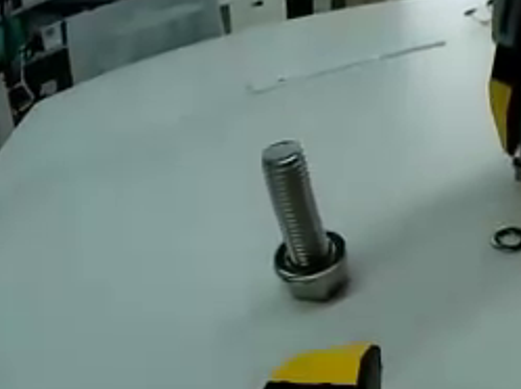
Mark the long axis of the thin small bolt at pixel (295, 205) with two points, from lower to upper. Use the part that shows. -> (314, 268) and (280, 141)
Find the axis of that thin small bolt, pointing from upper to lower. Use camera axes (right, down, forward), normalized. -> [0.26, 0.87, 0.41]
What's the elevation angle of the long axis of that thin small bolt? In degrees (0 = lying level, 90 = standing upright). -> 88 degrees
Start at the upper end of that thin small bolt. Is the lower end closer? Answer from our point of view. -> no
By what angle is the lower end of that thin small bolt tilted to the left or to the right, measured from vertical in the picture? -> 15 degrees right
